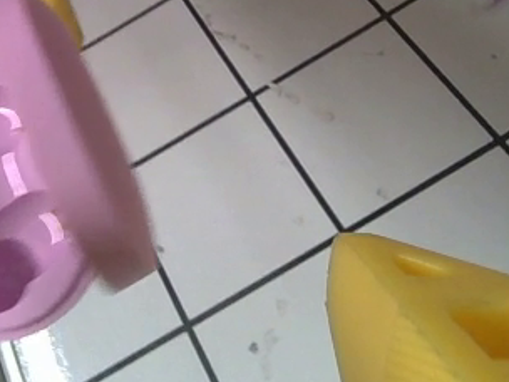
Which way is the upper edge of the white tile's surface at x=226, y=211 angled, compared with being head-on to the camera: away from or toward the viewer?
Away.
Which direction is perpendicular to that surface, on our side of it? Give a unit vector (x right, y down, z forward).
[-0.14, -0.29, -0.95]
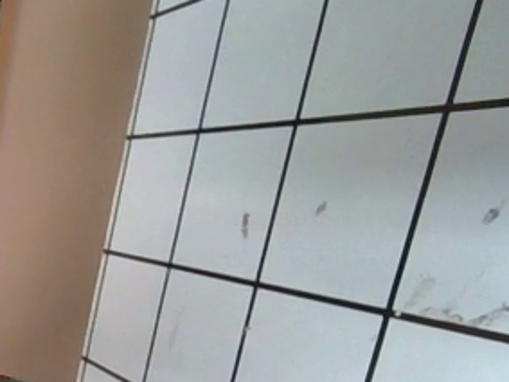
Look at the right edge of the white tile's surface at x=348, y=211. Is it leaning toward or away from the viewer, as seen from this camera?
Toward.
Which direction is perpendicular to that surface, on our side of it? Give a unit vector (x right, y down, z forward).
[-0.77, -0.19, -0.61]
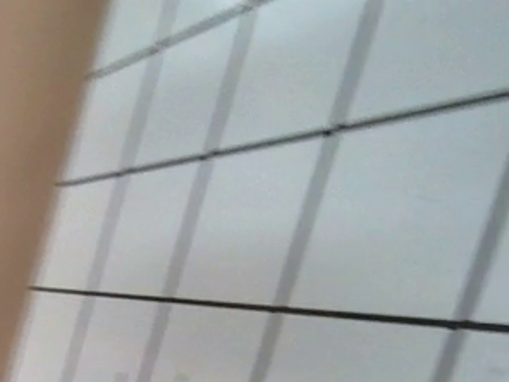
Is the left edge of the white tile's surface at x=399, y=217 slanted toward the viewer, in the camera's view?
No.
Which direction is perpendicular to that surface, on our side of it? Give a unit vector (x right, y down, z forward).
[-0.69, -0.35, -0.63]
